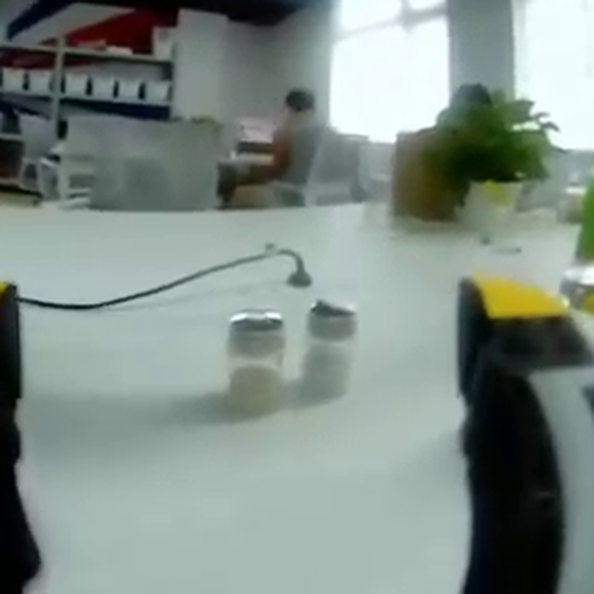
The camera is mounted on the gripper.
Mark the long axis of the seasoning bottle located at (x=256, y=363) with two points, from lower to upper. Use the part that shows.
(x=256, y=415) and (x=255, y=311)
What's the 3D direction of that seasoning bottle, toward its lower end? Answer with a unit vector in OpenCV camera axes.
[0.01, 0.94, 0.34]
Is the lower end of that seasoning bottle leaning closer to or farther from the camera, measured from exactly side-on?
Farther.
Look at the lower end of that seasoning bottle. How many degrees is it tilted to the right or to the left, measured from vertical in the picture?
Right by 1 degree.
